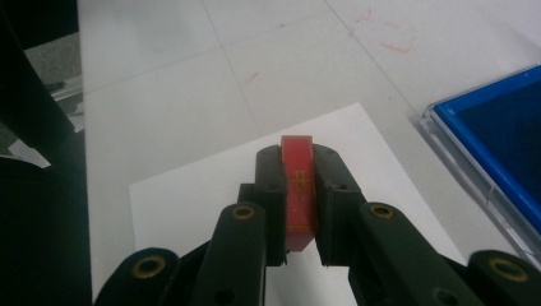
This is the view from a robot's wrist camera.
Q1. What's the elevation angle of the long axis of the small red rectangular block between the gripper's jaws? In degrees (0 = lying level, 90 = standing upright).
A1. 2°

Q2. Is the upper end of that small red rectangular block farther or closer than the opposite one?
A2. farther

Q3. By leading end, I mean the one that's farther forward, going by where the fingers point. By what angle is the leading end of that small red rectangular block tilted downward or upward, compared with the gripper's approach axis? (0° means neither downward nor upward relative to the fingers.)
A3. 43° up

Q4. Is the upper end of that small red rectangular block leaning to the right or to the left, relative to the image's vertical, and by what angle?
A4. 4° left

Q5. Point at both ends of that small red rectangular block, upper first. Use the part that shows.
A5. (295, 135) and (304, 250)

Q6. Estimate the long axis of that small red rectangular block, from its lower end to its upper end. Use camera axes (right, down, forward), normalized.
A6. (-0.02, -0.87, 0.49)

